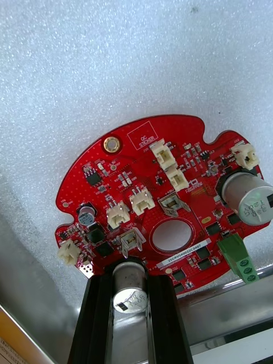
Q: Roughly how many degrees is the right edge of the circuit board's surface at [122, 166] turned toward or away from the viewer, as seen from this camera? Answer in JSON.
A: {"direction": "away", "degrees": 5}
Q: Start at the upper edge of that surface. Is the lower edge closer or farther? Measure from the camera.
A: farther
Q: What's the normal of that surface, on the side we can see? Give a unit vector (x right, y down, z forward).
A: x=0.15, y=0.38, z=-0.91
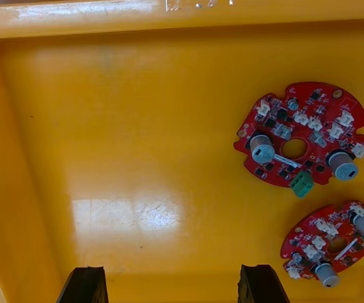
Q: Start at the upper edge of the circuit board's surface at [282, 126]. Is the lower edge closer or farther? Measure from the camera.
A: farther
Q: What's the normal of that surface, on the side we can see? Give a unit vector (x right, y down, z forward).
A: x=-0.06, y=0.57, z=-0.82
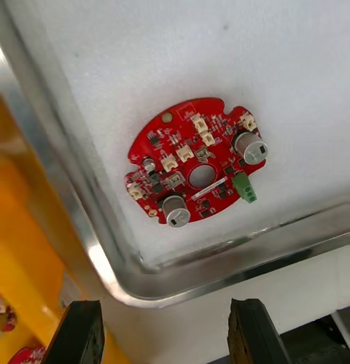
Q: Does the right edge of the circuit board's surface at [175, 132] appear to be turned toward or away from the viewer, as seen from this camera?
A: away
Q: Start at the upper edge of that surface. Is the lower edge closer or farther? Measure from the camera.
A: farther
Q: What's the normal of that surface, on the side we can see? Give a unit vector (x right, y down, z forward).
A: x=0.26, y=0.55, z=-0.80
